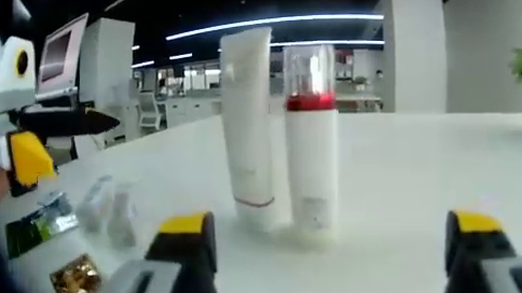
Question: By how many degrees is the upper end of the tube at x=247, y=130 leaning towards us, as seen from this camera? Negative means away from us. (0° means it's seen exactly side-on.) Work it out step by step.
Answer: Ends: upper x=247, y=28; lower x=259, y=230
Axis, lower to upper (right, down, forward): [-0.06, -0.97, -0.24]
Result: 12

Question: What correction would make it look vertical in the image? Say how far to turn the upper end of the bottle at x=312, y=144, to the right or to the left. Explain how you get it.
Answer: Ends: upper x=309, y=44; lower x=318, y=242
Result: Turn it right by 3 deg.

